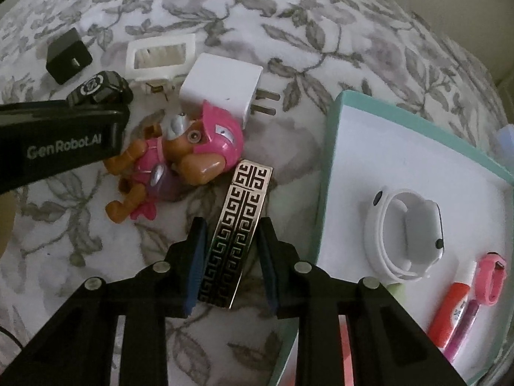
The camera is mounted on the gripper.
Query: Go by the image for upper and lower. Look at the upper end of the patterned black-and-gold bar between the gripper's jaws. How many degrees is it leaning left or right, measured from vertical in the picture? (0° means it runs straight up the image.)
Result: 17 degrees right
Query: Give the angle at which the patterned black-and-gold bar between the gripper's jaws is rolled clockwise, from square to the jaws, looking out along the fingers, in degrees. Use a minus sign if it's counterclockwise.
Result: 20
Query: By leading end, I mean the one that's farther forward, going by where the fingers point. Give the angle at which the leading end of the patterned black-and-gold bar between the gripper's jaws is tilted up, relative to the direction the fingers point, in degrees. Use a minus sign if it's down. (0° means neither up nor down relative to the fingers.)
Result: 57
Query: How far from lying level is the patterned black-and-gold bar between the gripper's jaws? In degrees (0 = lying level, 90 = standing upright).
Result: 1 degree
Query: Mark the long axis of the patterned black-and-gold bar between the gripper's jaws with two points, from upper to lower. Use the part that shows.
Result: (255, 162) and (211, 304)
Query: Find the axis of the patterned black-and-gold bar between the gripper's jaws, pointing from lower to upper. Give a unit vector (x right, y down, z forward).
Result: [0.26, -0.94, 0.22]
